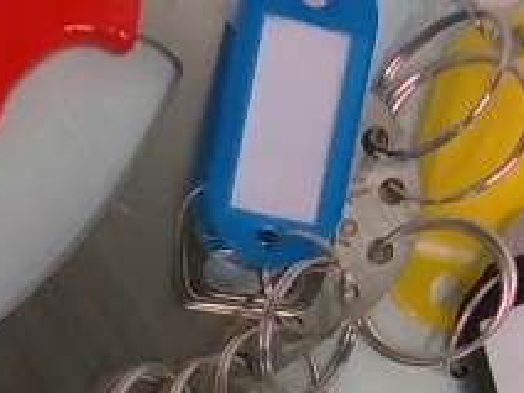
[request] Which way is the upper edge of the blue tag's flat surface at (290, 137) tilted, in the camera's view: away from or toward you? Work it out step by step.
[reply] Normal (right, down, forward): (0.32, -0.30, -0.90)
Result: Away from me
